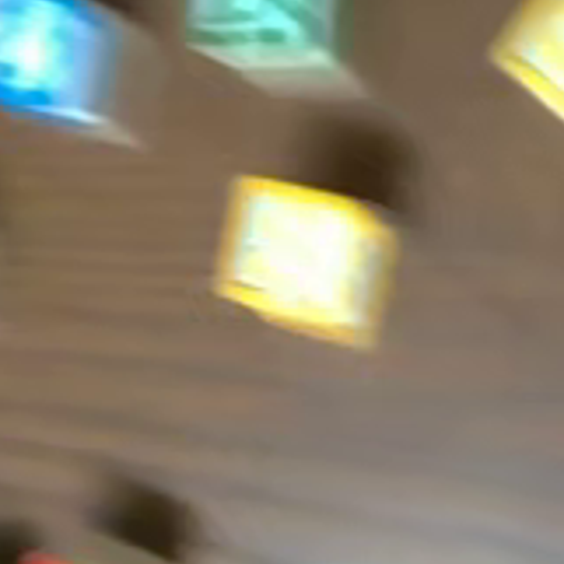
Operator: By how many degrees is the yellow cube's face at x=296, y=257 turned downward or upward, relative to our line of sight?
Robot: 0°.
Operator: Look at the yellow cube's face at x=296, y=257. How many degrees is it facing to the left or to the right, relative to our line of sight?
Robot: 21° left.
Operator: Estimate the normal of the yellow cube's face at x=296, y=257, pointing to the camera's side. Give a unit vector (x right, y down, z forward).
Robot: x=-0.38, y=0.03, z=-0.93
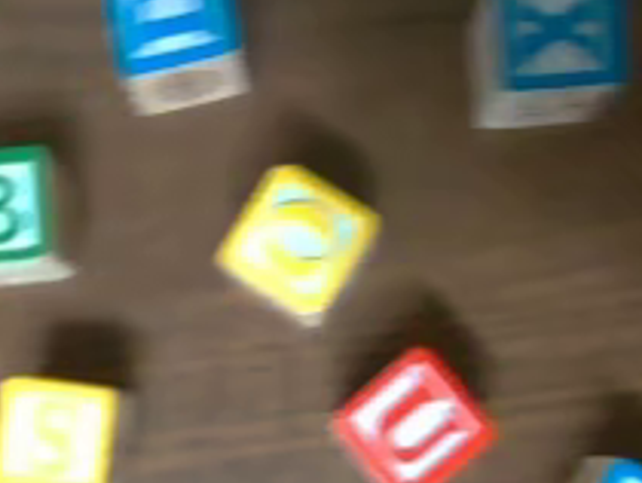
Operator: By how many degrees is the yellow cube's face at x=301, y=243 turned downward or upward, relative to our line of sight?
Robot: 10° up.
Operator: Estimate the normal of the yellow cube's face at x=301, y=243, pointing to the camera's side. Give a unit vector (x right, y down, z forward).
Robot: x=-0.02, y=-0.17, z=-0.99
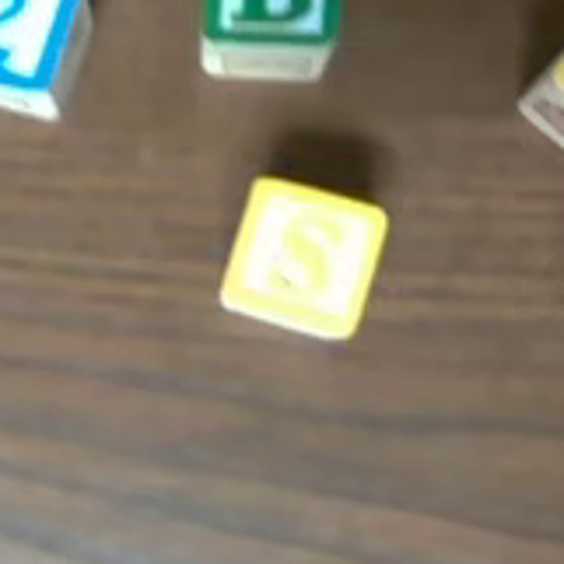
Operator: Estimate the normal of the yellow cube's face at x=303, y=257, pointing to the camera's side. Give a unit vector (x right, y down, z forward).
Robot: x=0.04, y=-0.05, z=-1.00
